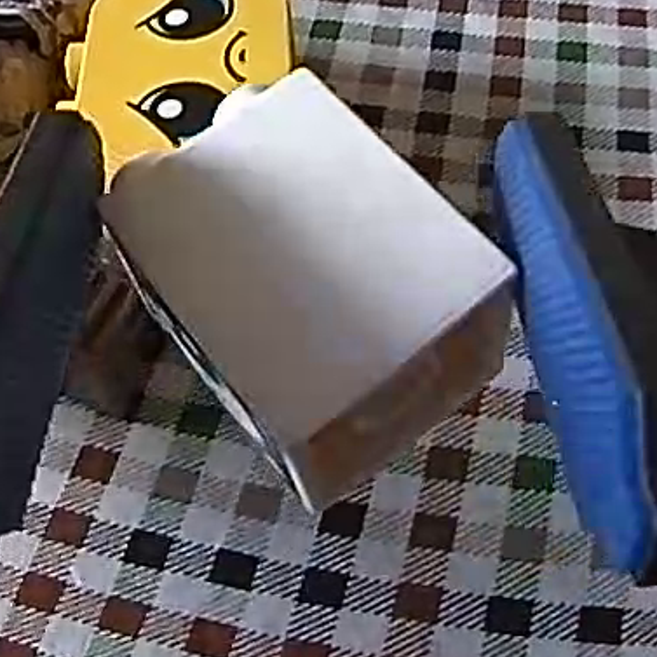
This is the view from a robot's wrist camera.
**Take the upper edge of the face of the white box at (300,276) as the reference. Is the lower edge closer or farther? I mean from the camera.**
Closer

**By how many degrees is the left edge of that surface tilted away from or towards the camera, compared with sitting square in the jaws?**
7° away from the camera

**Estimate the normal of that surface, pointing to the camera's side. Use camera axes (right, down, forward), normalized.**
x=-0.09, y=-0.36, z=-0.93

